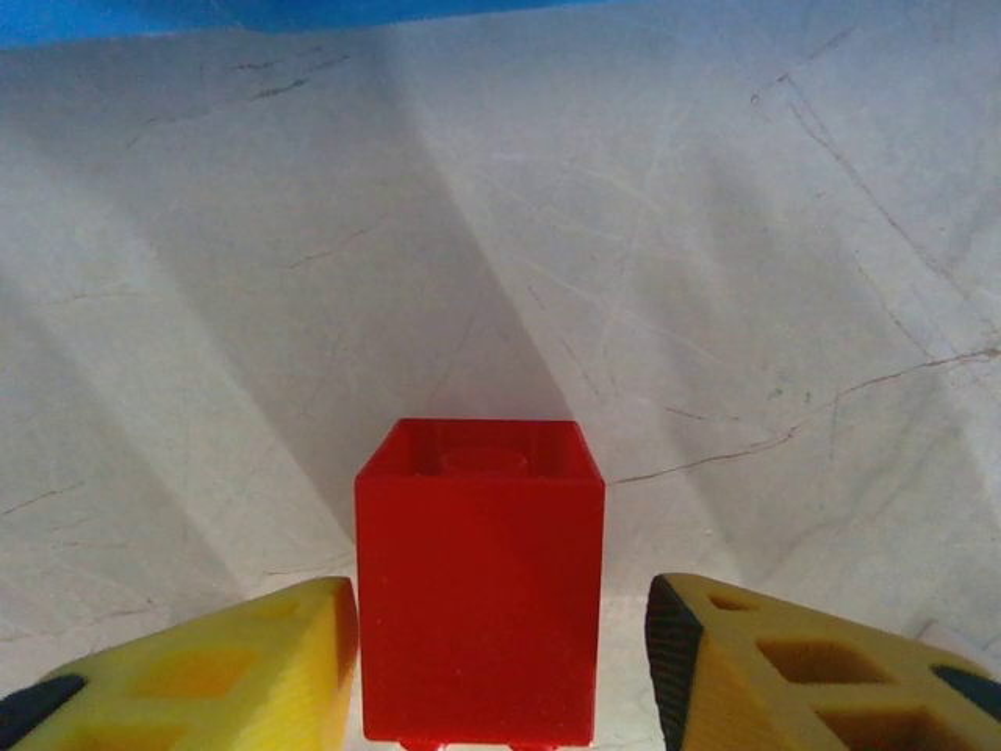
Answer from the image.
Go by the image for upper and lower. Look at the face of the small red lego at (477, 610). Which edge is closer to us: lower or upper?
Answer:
upper
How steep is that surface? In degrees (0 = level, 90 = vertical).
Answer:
1 degree
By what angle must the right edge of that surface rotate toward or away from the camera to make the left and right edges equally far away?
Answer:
turn it away from the camera by 4 degrees
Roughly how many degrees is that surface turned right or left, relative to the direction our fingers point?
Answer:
left by 1 degree
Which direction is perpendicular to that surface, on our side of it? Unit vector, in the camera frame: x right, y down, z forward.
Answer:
[-0.02, 0.15, -0.99]
